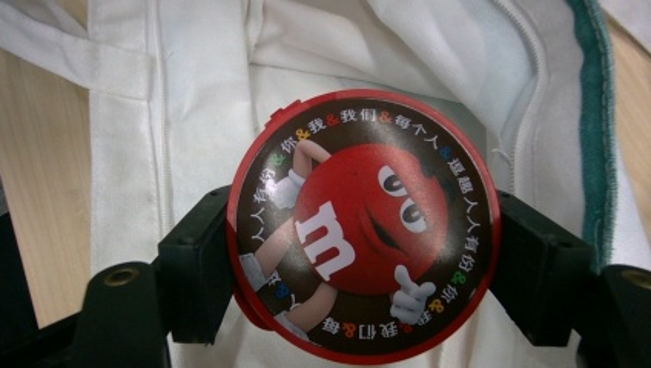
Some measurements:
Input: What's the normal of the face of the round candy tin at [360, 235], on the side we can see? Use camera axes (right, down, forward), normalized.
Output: (0.02, 0.00, -1.00)
